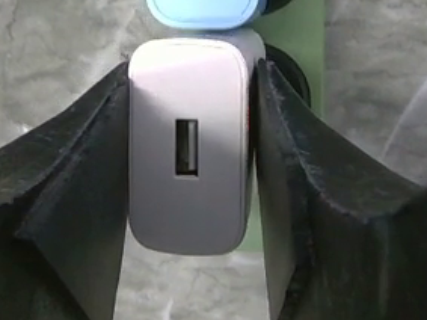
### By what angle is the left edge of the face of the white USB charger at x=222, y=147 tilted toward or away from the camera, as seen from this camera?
5 deg away from the camera

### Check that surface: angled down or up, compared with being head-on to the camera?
Down

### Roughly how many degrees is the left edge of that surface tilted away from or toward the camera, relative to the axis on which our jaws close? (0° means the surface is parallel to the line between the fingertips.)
5 deg away from the camera

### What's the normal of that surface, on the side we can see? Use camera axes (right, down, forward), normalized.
(-0.10, 0.22, -0.97)

